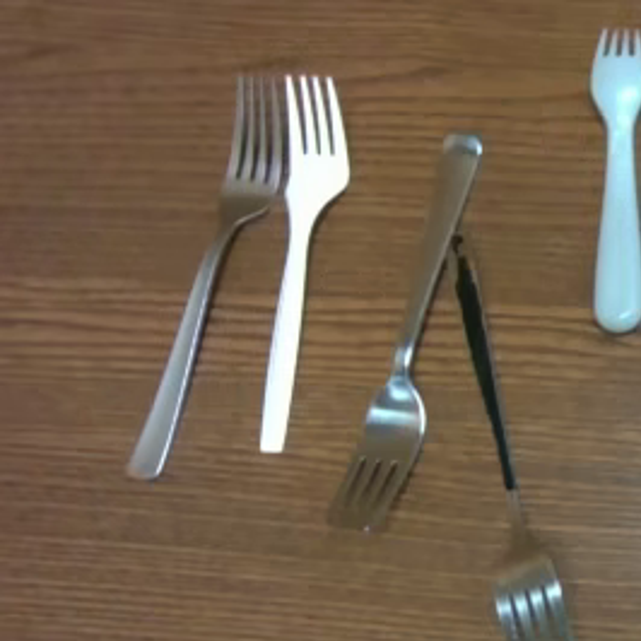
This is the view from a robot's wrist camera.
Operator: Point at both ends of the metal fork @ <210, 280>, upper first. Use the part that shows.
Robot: <280, 86> and <138, 478>
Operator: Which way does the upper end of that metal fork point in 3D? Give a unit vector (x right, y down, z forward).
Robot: (0.29, -0.92, 0.25)
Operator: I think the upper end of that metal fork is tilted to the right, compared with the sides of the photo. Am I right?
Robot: yes
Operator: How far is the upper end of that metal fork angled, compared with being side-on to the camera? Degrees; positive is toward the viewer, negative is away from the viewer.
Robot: -16
